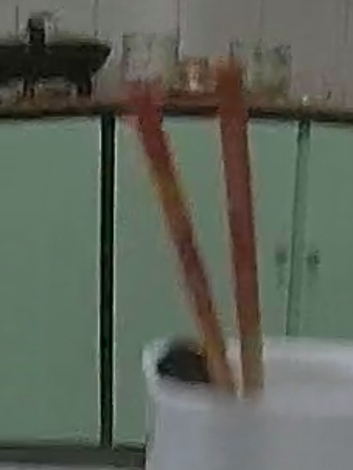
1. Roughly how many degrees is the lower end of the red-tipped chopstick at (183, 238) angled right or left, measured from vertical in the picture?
Right by 16 deg
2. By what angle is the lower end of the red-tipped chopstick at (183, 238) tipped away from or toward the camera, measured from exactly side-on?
Away by 31 deg
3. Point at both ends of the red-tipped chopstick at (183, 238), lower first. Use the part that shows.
(227, 395) and (136, 83)
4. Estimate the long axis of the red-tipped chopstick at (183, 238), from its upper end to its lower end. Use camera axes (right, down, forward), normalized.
x=0.23, y=0.84, z=0.49
